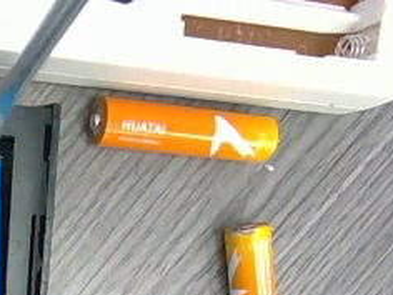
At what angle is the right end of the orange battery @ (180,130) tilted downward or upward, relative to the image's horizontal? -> 7° downward
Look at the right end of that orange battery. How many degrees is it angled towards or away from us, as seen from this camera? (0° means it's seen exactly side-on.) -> 28° away from us
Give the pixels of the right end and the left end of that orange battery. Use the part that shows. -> (278,142) and (88,119)
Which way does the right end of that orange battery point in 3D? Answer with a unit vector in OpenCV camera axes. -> (0.87, 0.15, 0.48)
